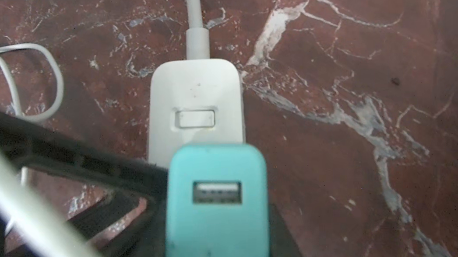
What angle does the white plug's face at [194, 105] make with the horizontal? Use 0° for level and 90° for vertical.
5°
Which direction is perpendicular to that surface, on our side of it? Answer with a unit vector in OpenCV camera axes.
x=-0.04, y=-0.03, z=-1.00
